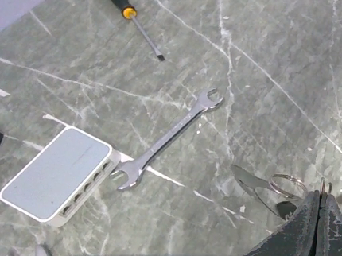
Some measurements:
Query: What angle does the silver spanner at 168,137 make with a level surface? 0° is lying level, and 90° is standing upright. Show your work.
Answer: Ends: right 217,91; left 115,187
Axis, left to right (right, down, forward): [0.69, -0.70, 0.20]
Up: [-0.31, -0.52, -0.79]
Result: 1 degree
